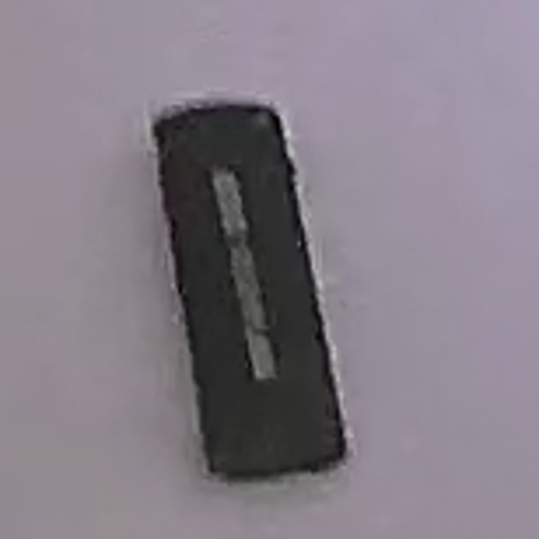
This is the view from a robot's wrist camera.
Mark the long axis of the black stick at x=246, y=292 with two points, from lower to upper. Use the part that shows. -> x=278, y=485 and x=213, y=99
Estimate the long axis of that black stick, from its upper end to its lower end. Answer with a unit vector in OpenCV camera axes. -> [0.14, 0.77, -0.63]
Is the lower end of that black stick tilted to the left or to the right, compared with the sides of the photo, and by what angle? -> 9° right
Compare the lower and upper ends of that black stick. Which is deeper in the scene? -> upper
